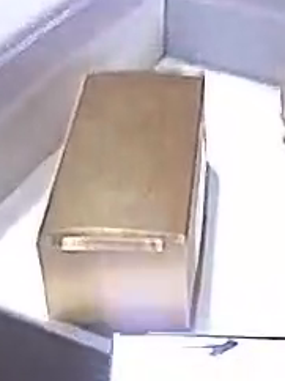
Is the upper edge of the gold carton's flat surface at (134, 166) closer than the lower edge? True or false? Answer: False.
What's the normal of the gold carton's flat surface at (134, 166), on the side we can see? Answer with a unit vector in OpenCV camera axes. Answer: [-0.03, -0.80, -0.60]
